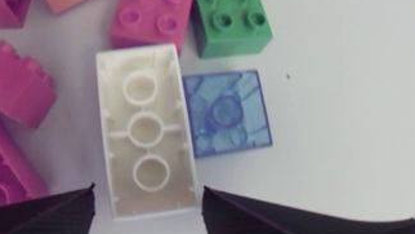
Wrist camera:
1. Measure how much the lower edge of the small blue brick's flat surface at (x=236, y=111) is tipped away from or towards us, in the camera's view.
Towards by 14°
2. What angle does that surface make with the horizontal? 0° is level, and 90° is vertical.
2°
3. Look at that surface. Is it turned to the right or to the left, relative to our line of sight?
Right
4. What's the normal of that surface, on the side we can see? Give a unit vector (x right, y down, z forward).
[0.17, -0.21, -0.96]
